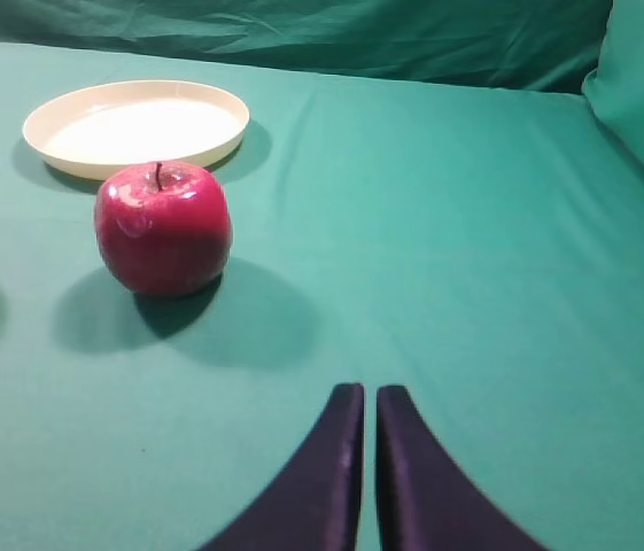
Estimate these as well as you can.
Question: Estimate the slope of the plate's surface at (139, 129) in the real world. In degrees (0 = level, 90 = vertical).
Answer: 1°

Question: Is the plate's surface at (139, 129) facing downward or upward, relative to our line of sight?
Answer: upward

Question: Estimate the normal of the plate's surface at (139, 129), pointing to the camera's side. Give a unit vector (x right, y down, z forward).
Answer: [0.00, -0.77, -0.64]

